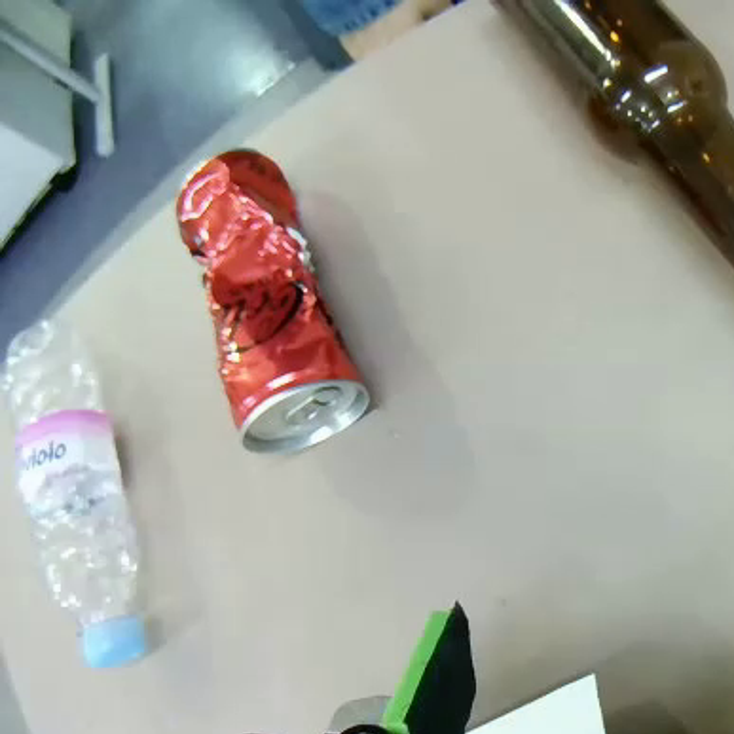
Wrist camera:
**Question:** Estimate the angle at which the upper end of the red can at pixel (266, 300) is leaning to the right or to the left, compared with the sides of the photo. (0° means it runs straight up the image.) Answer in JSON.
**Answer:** {"direction": "left", "degrees": 16}

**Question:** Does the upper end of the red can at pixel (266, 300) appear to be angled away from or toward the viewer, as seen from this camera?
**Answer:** away

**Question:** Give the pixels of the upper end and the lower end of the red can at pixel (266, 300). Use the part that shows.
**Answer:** (228, 150) and (313, 446)

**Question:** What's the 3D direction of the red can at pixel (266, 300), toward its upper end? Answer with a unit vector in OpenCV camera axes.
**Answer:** (-0.33, -0.84, 0.44)

